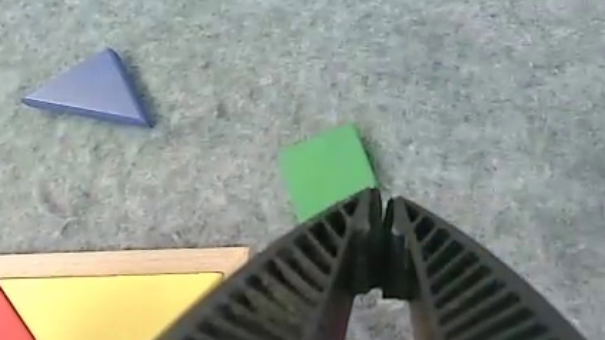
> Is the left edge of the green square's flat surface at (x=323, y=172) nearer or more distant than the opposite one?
More distant.
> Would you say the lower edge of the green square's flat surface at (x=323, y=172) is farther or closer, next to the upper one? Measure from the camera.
Closer.
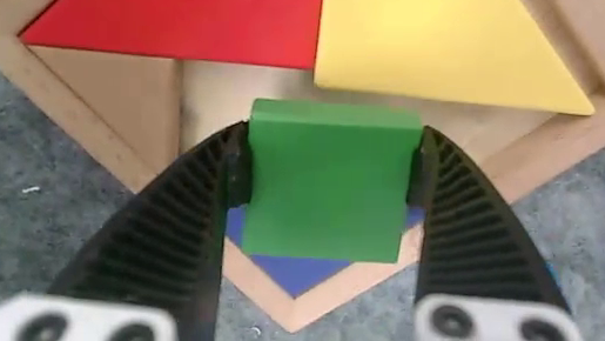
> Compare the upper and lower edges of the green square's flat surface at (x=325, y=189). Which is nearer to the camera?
Upper.
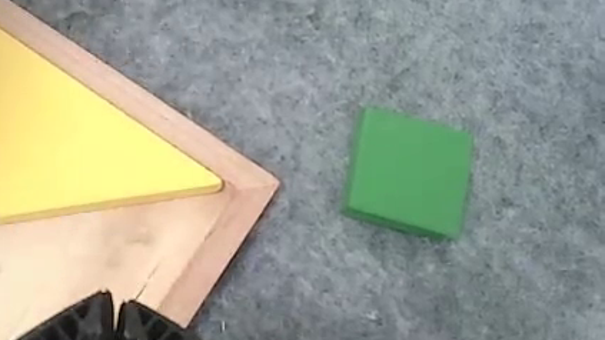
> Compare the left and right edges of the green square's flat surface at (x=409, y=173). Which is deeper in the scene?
Right.
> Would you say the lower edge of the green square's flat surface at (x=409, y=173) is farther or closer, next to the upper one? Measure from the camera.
Closer.
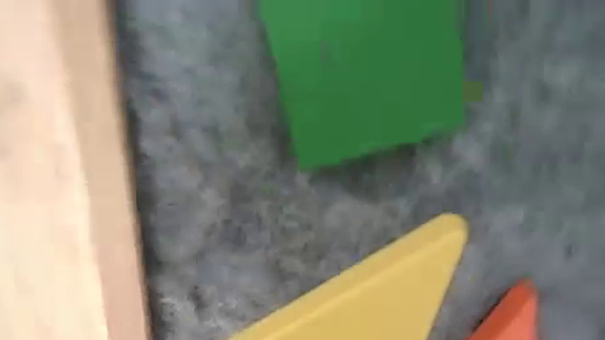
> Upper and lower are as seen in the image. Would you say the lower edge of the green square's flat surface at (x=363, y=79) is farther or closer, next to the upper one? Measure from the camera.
Farther.
